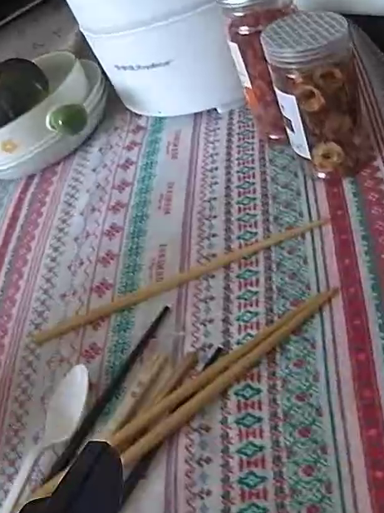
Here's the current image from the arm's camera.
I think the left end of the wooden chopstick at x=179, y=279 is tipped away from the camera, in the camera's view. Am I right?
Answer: Yes.
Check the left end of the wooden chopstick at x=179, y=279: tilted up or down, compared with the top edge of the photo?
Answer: Down.
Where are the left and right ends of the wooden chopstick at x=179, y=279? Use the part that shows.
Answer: x=32, y=342 and x=328, y=219
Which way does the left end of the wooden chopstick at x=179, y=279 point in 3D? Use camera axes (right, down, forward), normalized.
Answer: x=-0.92, y=0.38, z=0.12
